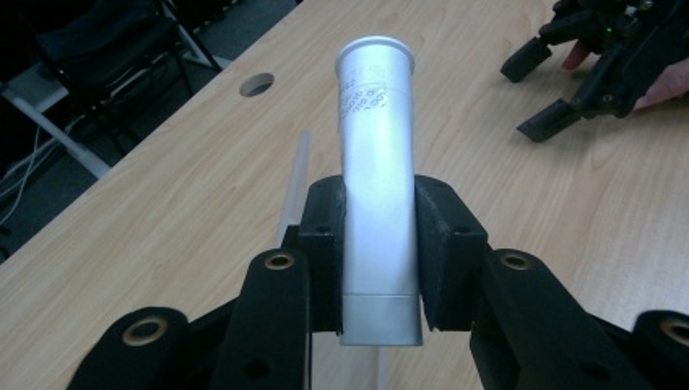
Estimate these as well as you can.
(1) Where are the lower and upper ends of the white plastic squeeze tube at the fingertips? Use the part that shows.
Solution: 383,345 and 373,36
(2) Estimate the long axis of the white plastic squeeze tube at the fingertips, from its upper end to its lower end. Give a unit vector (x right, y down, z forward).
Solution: (0.00, 0.95, -0.31)
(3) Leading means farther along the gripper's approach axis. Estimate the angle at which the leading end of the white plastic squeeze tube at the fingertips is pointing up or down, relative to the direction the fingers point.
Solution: up by 54 degrees
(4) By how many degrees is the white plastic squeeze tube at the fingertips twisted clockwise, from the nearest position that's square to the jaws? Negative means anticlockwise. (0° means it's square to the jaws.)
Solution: 0
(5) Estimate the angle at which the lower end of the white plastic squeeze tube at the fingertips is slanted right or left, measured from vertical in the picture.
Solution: right by 2 degrees
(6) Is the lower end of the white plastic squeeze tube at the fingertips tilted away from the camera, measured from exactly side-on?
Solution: nope
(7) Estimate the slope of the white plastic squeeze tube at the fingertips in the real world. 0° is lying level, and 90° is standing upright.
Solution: 18 degrees
